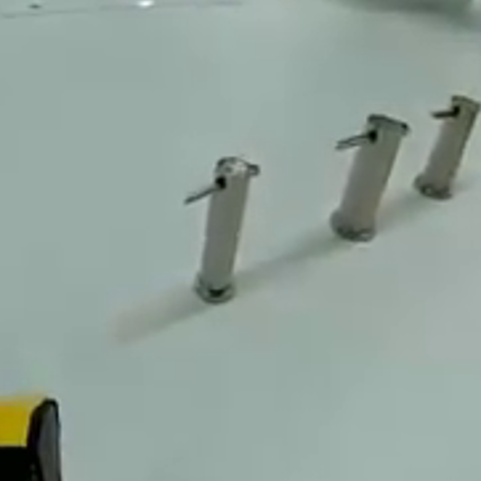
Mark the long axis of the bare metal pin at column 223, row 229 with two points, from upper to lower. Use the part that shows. column 235, row 157 and column 212, row 302
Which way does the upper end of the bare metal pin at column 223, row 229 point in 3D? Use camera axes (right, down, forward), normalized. x=0.15, y=-0.77, z=-0.62
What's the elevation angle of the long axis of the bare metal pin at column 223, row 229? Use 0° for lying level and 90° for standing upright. 89 degrees
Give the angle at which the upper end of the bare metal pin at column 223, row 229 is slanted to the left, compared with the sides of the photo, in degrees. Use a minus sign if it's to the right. -9
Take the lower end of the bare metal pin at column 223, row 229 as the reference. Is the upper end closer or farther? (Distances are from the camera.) closer
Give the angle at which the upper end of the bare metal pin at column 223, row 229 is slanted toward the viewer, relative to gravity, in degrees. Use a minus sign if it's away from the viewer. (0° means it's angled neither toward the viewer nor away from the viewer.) 0
